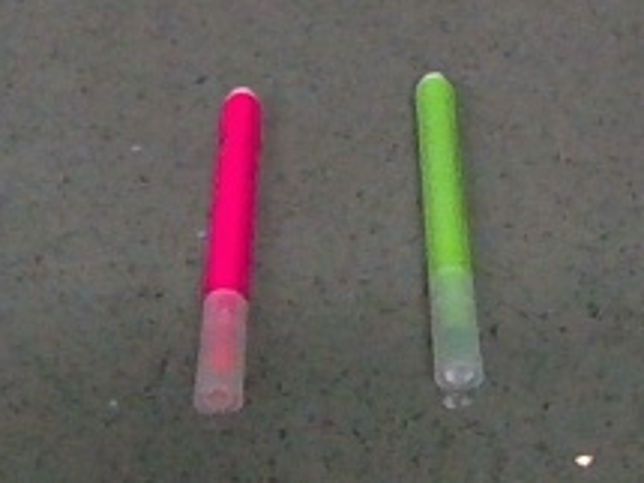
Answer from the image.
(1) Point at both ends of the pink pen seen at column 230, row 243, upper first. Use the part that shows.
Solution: column 242, row 88 and column 218, row 413
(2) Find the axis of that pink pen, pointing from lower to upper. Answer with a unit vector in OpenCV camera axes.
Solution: x=0.00, y=-0.80, z=0.60
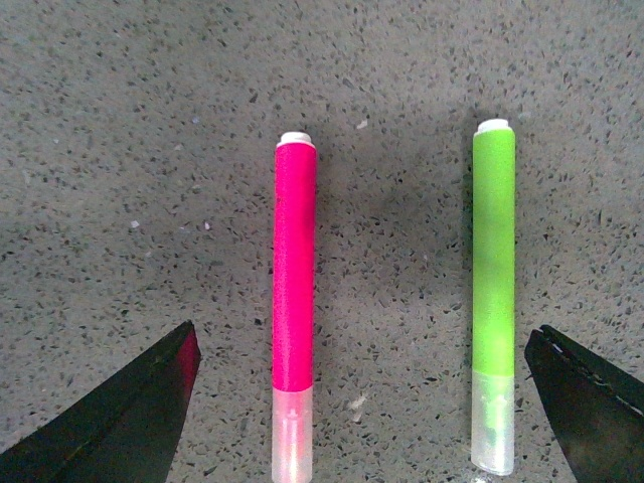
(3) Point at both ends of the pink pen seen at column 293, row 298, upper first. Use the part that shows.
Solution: column 296, row 132 and column 289, row 482
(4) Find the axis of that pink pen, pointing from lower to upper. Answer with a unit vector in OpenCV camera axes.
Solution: x=0.02, y=-1.00, z=0.05
